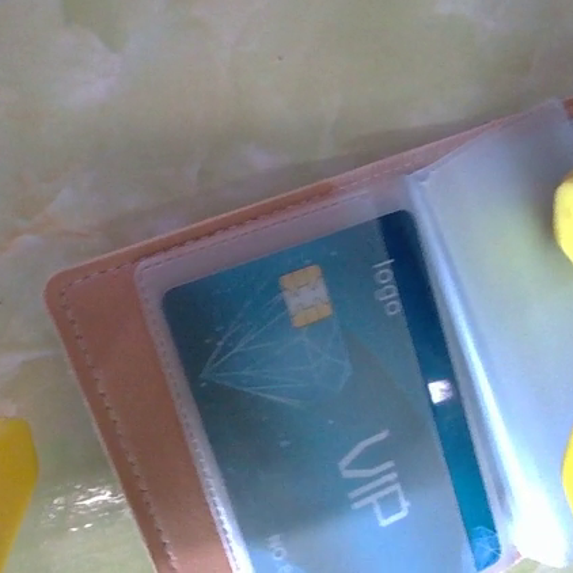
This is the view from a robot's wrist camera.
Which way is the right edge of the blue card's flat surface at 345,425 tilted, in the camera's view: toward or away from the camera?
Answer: away
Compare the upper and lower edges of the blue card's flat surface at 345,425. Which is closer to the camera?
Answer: upper
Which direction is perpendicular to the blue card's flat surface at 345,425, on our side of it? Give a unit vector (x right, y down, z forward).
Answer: x=0.23, y=0.12, z=-0.97
